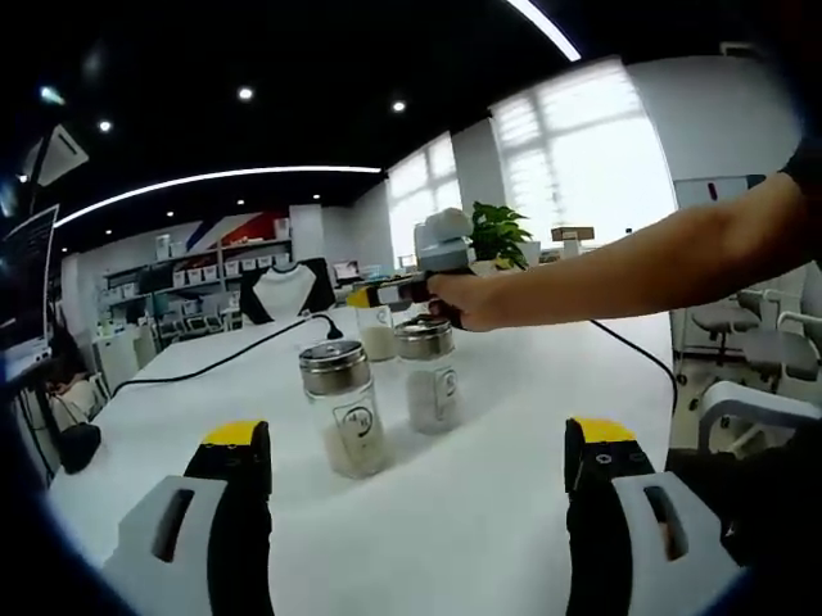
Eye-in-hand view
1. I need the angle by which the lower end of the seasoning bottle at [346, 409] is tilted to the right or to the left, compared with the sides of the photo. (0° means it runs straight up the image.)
Right by 14 degrees
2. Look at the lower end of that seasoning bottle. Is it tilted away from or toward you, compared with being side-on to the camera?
Away
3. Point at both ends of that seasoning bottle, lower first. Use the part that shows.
[365, 476] and [332, 340]
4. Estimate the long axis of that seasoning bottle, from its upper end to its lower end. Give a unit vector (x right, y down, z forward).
(0.13, 0.99, 0.09)
